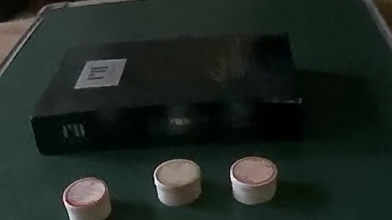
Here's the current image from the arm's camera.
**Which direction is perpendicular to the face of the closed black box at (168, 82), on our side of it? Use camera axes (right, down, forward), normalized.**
(-0.07, -0.85, -0.52)

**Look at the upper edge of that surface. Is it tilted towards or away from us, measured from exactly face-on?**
away

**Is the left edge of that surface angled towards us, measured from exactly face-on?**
nope

